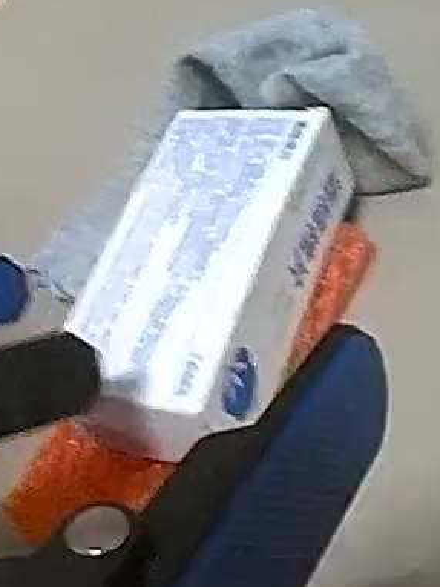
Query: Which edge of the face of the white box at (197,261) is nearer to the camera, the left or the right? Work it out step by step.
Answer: Normal (right, down, forward): [-0.43, -0.60, -0.68]
Result: Right
